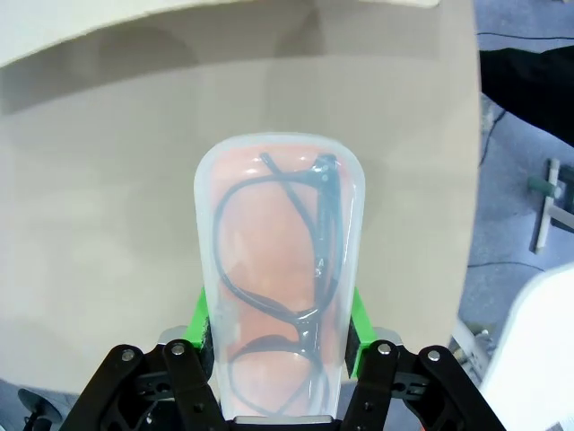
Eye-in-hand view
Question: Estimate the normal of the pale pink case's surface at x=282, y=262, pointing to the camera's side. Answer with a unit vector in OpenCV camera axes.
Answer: (0.03, 0.18, -0.98)

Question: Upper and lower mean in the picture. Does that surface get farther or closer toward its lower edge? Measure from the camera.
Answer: farther

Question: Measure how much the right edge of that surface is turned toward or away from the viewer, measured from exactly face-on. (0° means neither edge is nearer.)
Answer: away by 1°

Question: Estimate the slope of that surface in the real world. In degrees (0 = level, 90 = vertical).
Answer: 10°

